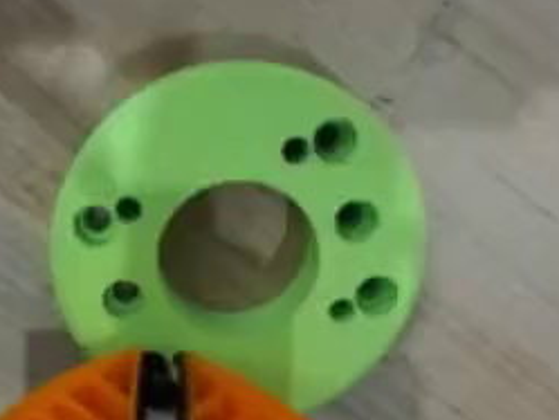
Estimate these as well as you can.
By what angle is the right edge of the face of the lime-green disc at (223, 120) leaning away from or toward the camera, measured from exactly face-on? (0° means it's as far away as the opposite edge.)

away by 5°

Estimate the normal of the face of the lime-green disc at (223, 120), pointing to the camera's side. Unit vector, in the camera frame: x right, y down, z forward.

[0.16, 0.20, -0.97]

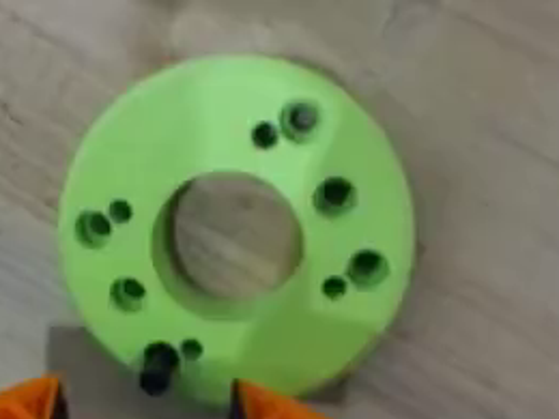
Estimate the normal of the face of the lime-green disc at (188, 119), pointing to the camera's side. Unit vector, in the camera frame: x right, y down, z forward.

[-0.04, 0.18, -0.98]

